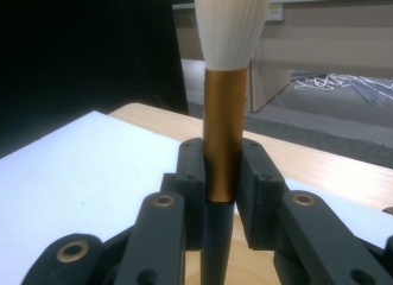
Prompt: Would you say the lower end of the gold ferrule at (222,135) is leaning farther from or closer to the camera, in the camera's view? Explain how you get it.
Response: Ends: lower (218,201); upper (226,68)
Axis, upper to lower (right, down, forward): x=-0.03, y=0.96, z=0.28
Result: Farther.

